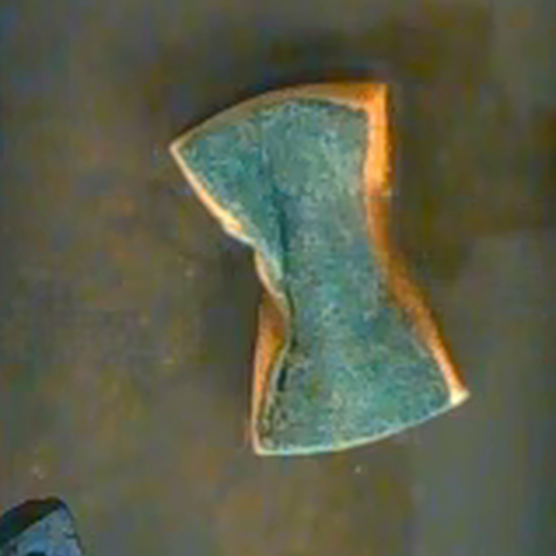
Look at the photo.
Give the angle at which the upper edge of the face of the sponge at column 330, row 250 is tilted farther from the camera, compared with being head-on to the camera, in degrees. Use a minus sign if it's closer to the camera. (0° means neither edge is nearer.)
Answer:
-13
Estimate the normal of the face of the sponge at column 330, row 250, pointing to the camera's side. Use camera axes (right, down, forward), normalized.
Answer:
x=-0.02, y=0.25, z=-0.97
